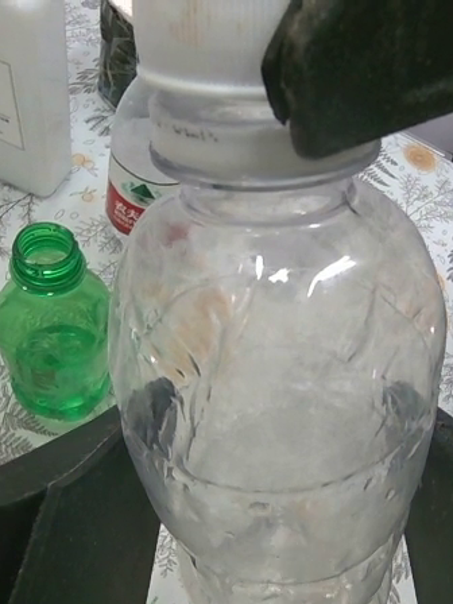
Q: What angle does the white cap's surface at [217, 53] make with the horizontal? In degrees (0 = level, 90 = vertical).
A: 63°
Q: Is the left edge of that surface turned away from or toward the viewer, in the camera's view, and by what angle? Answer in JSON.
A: {"direction": "away", "degrees": 12}
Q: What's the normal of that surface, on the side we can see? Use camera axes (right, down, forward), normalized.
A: x=-0.20, y=0.45, z=-0.87
